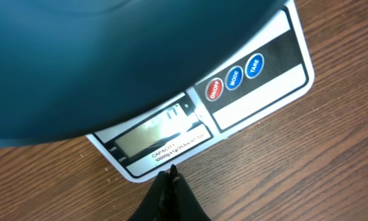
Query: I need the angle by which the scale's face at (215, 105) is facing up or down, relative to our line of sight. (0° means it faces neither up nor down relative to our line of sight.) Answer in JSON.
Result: {"direction": "down", "degrees": 22}
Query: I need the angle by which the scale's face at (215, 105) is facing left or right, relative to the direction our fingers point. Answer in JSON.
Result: {"direction": "right", "degrees": 5}
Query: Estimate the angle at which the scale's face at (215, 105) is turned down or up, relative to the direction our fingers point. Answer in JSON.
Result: {"direction": "up", "degrees": 3}
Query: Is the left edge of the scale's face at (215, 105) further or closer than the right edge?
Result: Closer
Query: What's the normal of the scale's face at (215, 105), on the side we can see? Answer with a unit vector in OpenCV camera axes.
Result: x=0.13, y=0.39, z=-0.91
